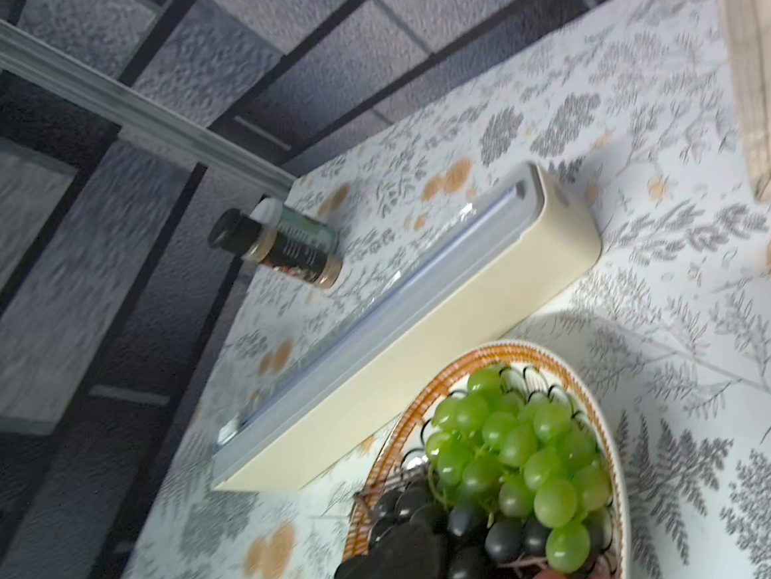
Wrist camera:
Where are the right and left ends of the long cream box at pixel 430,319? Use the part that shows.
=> 578,195 and 222,493
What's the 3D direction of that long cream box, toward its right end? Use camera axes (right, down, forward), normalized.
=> x=0.55, y=-0.53, z=-0.64
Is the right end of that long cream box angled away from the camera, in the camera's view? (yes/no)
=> No
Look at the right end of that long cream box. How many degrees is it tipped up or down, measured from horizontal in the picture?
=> 40° up
